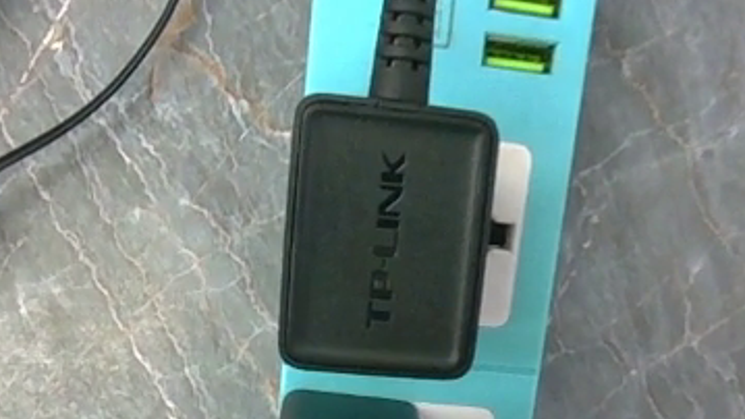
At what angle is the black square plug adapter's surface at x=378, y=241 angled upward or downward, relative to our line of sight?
5° down
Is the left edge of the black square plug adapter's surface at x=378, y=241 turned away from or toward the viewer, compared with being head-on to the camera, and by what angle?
5° toward
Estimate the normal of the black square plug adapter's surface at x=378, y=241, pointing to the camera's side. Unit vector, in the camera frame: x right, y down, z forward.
x=0.08, y=0.06, z=-1.00
